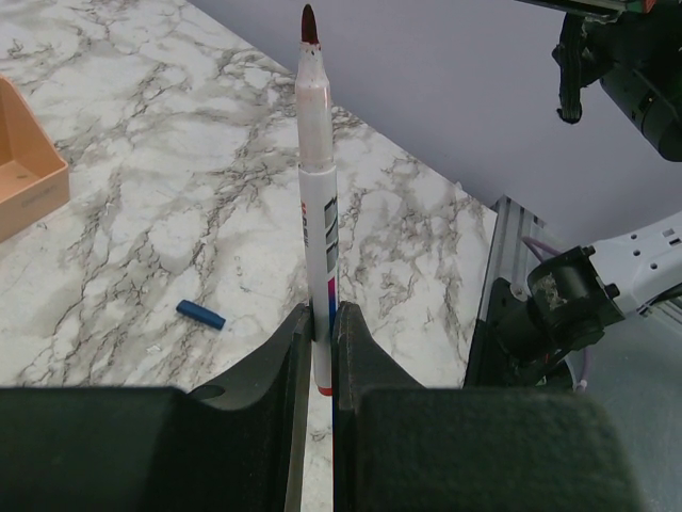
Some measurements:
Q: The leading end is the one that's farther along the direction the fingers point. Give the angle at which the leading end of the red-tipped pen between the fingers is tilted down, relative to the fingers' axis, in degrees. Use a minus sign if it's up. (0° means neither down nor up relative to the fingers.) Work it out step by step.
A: Ends: upper (x=309, y=4); lower (x=327, y=396)
Axis, lower to upper (right, down, forward): (-0.01, -0.82, -0.57)
Fingers: (0.00, -0.76, 0.65)
Result: -75
